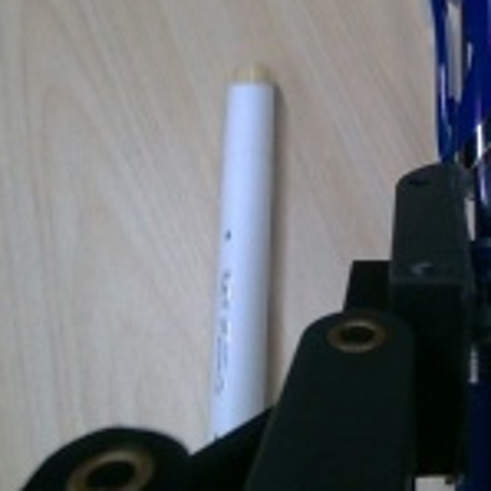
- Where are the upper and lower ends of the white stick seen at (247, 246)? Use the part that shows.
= (255, 67) and (240, 435)
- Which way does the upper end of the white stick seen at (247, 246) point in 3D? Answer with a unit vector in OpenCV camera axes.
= [0.03, -0.94, 0.34]
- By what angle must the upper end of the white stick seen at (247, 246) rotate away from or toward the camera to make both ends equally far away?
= Turn it 21 degrees toward the camera
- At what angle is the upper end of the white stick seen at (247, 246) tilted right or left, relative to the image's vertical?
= 2 degrees right
